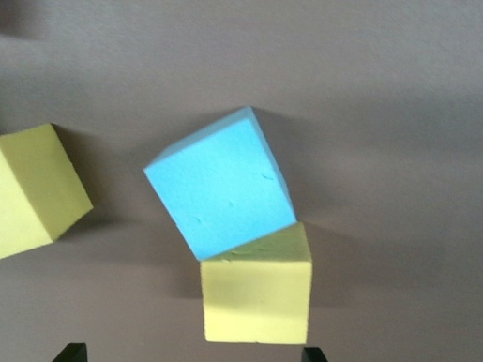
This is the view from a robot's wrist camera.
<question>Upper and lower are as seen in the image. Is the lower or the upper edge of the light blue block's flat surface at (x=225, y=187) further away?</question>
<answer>Lower</answer>
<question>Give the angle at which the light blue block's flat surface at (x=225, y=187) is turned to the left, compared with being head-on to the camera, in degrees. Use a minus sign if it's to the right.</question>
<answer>3</answer>
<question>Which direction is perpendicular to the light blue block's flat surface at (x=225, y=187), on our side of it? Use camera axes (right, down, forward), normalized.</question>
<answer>[-0.01, 0.30, -0.95]</answer>
